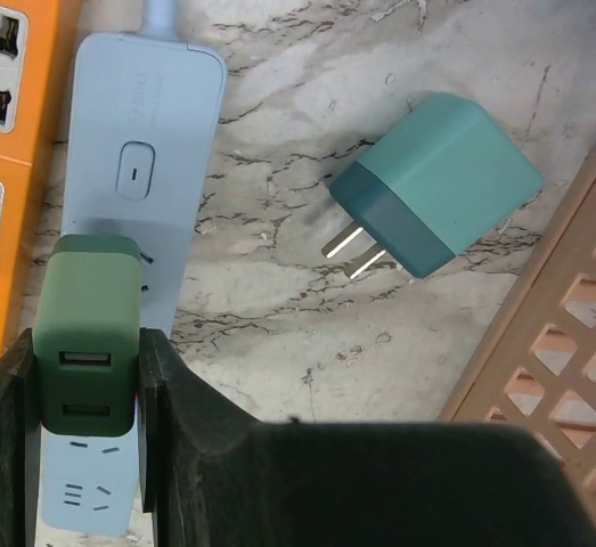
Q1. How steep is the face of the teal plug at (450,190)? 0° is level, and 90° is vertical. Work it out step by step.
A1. Normal (right, down, forward): (0.25, 0.44, -0.86)
Up: (0.21, 0.49, -0.85)
Result: 3 degrees

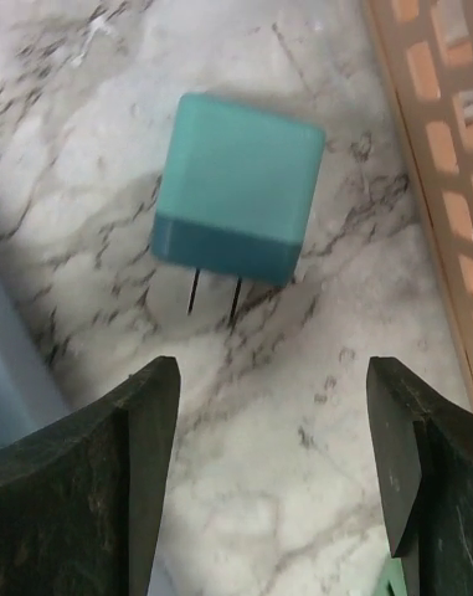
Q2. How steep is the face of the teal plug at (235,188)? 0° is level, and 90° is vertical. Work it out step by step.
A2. Normal (right, down, forward): (0.06, 0.26, -0.96)
Up: (0.05, 0.32, -0.95)
Result: 3 degrees

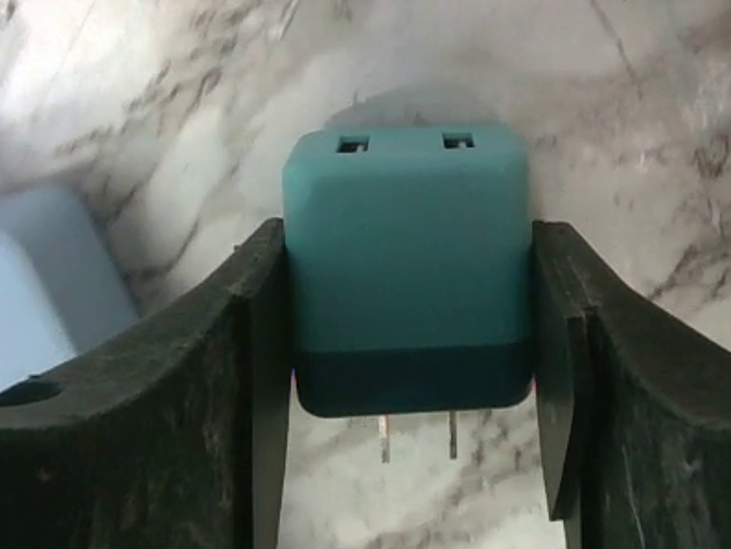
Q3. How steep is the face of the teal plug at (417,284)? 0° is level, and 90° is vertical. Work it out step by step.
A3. Normal (right, down, forward): (-0.02, 0.27, -0.96)
Up: (-0.09, 0.45, -0.89)
Result: 12 degrees

